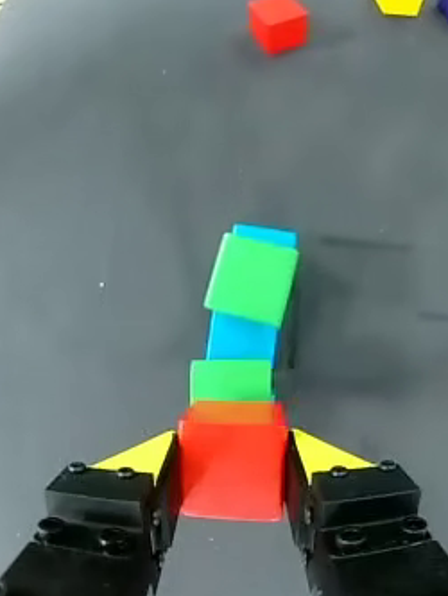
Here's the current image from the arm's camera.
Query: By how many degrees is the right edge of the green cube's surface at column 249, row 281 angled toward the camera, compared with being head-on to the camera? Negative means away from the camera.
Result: 3
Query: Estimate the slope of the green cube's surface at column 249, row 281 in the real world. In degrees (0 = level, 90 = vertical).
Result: 1 deg.
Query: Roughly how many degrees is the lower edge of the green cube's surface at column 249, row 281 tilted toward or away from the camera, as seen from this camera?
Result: 9 deg toward.
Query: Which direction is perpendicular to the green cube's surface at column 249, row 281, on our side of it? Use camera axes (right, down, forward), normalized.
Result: (-0.13, -0.12, -0.99)
